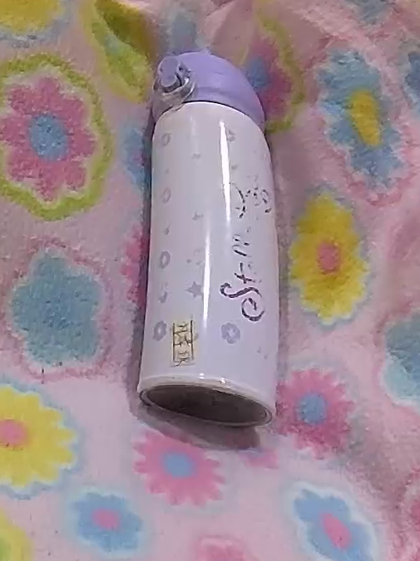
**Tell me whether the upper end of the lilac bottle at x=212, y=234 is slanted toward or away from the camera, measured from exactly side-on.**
Away.

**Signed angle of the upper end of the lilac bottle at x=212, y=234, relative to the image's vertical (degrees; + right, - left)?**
-1

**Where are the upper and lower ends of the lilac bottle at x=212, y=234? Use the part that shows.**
x=197, y=51 and x=204, y=420

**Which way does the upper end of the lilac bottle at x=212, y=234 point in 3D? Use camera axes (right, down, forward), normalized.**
(0.06, -0.88, 0.47)

